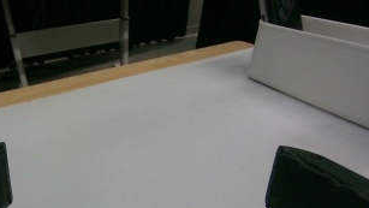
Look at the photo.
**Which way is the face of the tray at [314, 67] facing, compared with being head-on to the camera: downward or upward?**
Down.

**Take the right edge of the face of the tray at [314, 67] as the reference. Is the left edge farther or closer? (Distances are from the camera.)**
Farther.

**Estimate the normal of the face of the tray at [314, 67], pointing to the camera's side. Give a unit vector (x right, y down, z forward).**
[-0.75, 0.27, -0.60]

